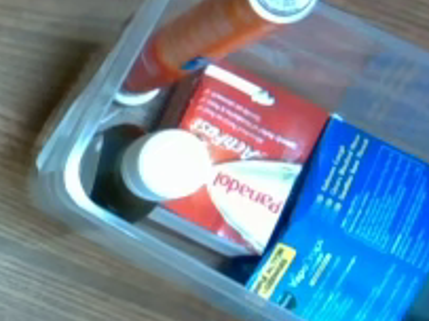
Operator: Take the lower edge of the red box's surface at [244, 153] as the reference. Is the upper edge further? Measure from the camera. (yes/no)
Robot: Yes
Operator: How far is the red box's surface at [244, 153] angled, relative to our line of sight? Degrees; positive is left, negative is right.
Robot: -33
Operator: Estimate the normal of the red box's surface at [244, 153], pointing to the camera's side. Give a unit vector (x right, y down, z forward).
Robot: x=0.51, y=-0.12, z=-0.85
